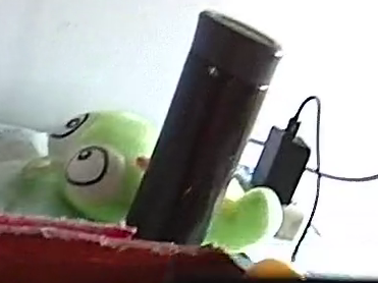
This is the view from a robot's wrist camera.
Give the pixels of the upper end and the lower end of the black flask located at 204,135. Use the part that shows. 244,23 and 157,245
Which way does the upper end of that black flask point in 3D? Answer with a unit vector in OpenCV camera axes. x=0.39, y=-0.88, z=-0.26
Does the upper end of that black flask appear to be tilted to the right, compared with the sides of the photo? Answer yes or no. Yes.
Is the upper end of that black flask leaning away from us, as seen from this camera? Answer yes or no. No.
